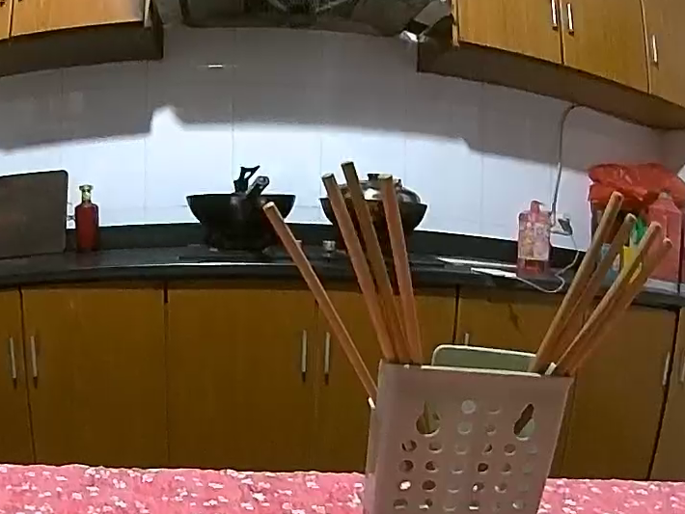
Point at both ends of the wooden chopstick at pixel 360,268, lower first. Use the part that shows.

391,363 and 327,175

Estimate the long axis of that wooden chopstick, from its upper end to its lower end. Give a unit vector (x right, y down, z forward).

(0.31, 0.91, 0.29)

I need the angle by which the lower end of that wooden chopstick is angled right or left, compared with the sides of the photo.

Right by 19 degrees

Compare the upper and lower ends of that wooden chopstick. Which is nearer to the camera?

Upper

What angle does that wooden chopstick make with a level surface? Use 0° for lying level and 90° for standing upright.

64 degrees

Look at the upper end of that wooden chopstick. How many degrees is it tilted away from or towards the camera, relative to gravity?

Towards by 17 degrees

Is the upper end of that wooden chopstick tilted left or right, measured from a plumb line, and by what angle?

Left by 21 degrees

